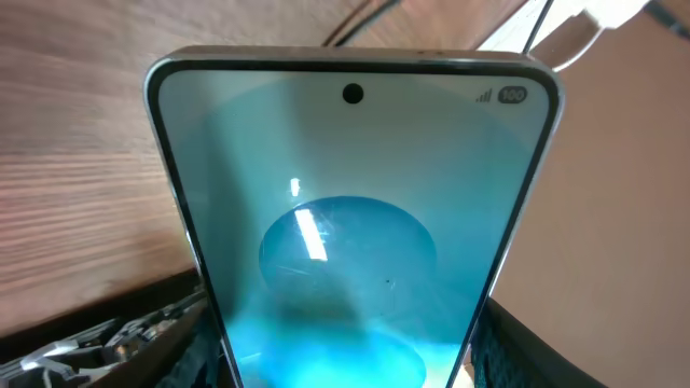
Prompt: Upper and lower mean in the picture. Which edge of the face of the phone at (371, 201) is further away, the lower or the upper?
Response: the lower edge

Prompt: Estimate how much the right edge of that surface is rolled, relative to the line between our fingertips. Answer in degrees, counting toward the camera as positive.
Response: 1

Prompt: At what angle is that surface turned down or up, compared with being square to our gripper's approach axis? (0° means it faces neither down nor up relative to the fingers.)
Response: down by 4 deg

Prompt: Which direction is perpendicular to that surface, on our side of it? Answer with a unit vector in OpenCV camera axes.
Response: [-0.02, 0.49, -0.87]

